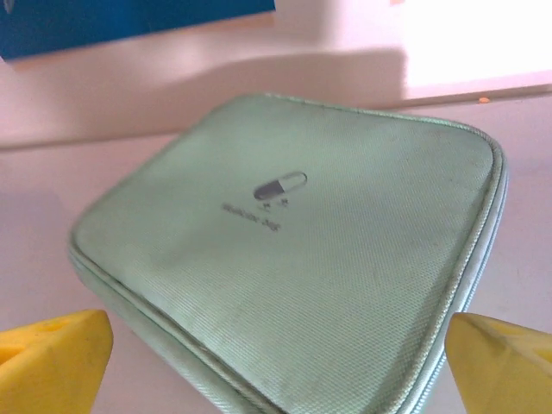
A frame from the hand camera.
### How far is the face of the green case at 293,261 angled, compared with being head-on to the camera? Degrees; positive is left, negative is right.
13

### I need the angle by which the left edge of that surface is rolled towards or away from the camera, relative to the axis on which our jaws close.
13° away.

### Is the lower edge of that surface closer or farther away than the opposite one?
Closer.

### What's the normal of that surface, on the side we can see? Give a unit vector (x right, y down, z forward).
[-0.22, -0.68, -0.70]

